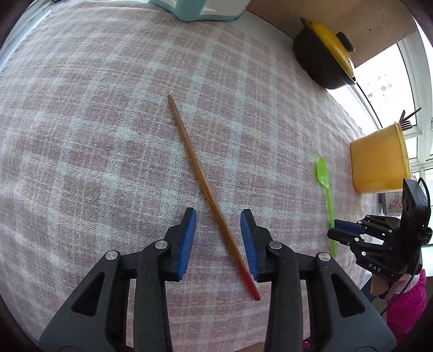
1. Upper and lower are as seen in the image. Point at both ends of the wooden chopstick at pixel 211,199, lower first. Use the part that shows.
258,300 and 168,95
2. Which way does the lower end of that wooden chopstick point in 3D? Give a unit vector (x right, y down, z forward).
[0.39, 0.92, 0.05]
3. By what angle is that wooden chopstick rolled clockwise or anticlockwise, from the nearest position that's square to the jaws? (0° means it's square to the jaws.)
anticlockwise by 24°
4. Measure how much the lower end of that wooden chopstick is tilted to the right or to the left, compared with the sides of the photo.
right by 24°
